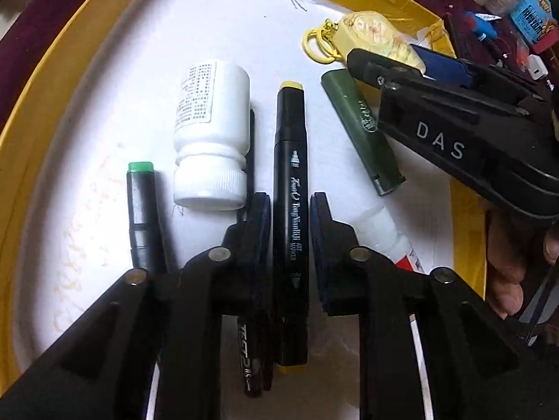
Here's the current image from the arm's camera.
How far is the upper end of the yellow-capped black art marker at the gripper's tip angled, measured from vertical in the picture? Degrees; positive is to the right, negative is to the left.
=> 0
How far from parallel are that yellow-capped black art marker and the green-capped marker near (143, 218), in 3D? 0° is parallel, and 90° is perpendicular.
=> 14°
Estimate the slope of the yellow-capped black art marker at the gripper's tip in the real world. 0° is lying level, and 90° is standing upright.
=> 1°
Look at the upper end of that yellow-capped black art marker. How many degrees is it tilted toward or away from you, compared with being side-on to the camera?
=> 9° away
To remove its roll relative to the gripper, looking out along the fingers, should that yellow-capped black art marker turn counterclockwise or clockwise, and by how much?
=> 0°
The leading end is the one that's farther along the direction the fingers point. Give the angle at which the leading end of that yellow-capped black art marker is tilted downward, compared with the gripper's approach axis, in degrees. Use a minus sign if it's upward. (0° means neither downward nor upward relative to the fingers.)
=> -48
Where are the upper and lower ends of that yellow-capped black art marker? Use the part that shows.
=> (290, 83) and (291, 365)
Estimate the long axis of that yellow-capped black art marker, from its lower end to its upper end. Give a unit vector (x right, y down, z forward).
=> x=0.01, y=-0.98, z=0.18
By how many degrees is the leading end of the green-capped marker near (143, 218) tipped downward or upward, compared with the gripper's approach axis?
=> 52° up
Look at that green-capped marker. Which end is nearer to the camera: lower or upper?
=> lower
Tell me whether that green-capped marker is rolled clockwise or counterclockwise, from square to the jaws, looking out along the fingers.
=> CCW
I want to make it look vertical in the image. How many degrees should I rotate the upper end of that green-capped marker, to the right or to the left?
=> turn it 7° right
